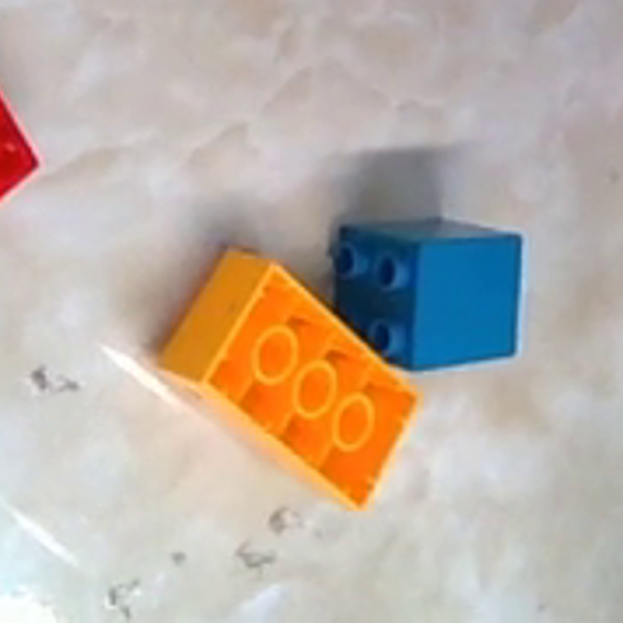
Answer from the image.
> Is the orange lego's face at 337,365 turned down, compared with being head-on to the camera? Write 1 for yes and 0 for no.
1
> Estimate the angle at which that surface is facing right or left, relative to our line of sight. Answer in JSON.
{"direction": "right", "degrees": 39}
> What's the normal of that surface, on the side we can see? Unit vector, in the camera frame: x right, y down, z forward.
x=0.60, y=0.23, z=-0.77
